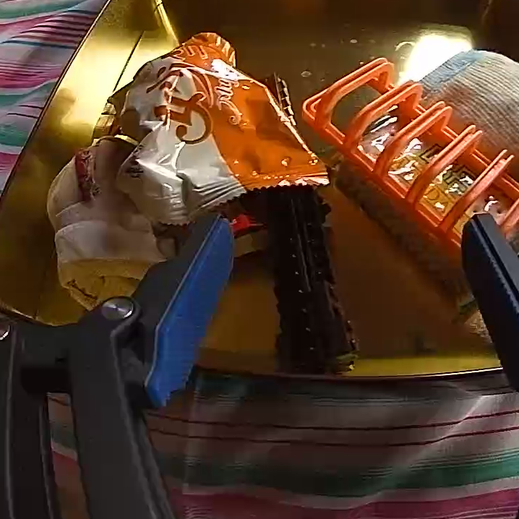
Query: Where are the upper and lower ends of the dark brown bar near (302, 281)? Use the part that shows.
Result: (287, 183) and (319, 377)
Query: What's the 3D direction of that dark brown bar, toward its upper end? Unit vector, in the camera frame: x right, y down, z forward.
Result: [-0.08, -0.89, 0.46]
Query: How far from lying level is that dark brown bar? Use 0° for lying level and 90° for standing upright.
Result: 5°
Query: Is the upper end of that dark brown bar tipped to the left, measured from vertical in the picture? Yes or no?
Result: yes
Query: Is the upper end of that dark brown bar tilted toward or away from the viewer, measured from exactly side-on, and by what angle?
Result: away by 25°
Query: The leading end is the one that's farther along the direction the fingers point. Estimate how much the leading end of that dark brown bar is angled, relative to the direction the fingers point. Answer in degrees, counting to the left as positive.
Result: 12
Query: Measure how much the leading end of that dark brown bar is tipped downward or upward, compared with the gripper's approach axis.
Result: up by 28°
